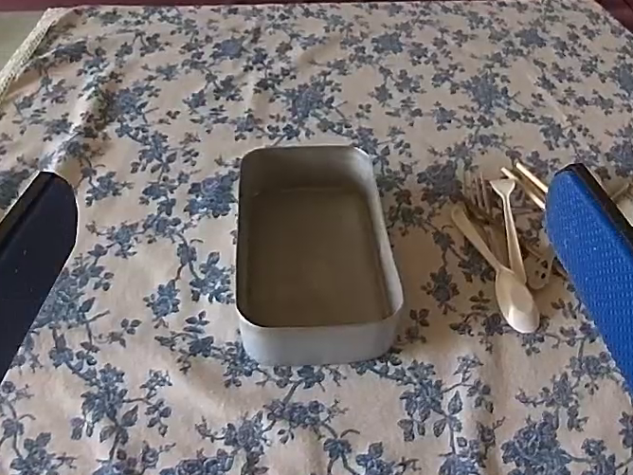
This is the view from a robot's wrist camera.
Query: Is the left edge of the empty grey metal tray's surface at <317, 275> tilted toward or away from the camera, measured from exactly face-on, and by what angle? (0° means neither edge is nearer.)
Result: 2° toward
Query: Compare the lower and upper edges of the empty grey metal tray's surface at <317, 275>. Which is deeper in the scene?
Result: upper
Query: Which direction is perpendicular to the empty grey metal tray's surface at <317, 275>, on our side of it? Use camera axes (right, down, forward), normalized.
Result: x=0.02, y=-0.68, z=-0.74
